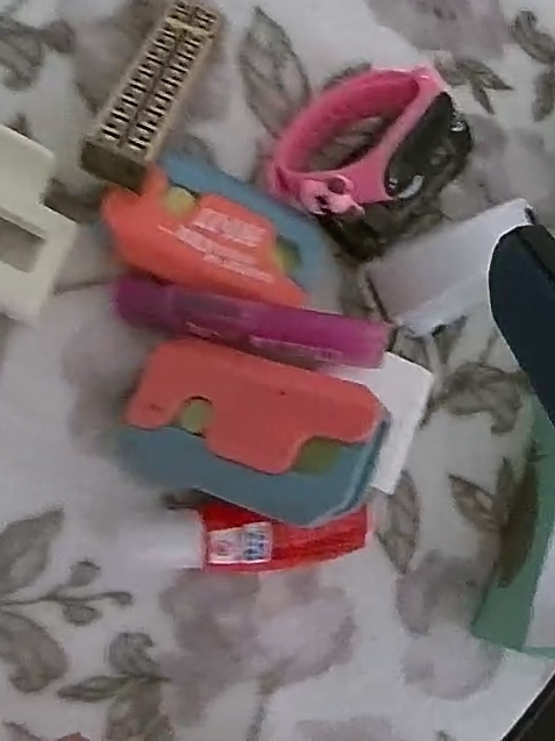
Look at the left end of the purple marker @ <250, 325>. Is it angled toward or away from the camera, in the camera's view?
Away

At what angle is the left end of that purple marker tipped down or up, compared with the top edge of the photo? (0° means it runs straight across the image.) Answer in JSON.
{"direction": "up", "degrees": 12}

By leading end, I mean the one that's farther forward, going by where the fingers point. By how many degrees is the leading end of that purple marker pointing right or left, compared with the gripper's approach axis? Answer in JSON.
{"direction": "left", "degrees": 70}

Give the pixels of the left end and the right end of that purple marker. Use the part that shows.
<113, 293> and <387, 350>

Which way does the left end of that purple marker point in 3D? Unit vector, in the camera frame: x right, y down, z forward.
(-0.97, -0.22, 0.10)

